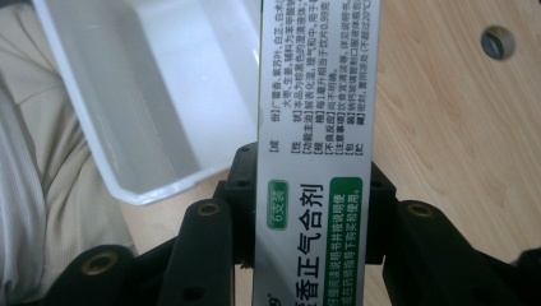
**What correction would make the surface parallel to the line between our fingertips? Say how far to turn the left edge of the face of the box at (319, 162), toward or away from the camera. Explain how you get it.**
Normal (right, down, forward): [-0.03, 0.08, -1.00]
Line between the fingertips: [1.00, 0.01, 0.01]
Result: Turn it toward the camera by 2 degrees.

